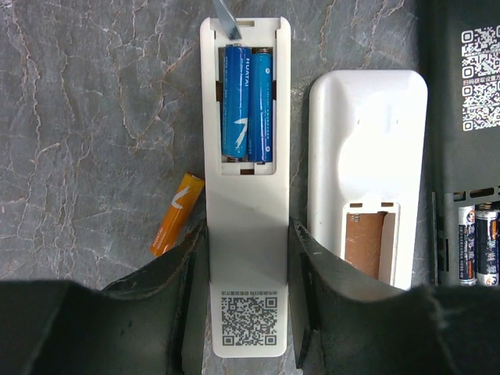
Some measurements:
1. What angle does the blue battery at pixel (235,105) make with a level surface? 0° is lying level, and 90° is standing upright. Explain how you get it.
Ends: upper (237,44); lower (234,161)
Axis, lower to upper (right, down, forward): (0.04, -0.99, -0.16)
Up: (0.00, 0.19, -0.98)
Result: 2 degrees
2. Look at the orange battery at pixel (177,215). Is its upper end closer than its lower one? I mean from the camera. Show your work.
Ends: upper (196,177); lower (156,255)
Axis, lower to upper (right, down, forward): (0.48, -0.85, -0.22)
Result: yes
